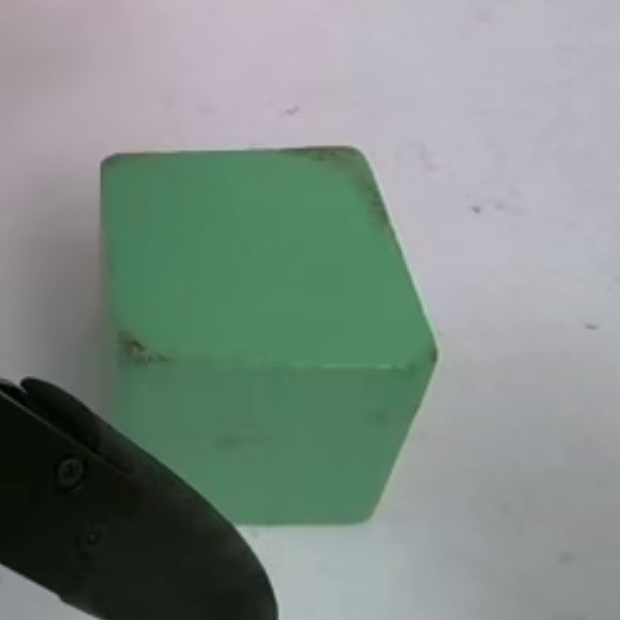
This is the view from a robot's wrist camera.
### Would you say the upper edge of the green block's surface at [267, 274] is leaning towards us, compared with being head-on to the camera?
No

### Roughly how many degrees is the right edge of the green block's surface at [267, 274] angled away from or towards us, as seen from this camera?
8° away

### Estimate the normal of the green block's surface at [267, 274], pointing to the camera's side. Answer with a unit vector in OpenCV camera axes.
(0.14, -0.62, -0.78)

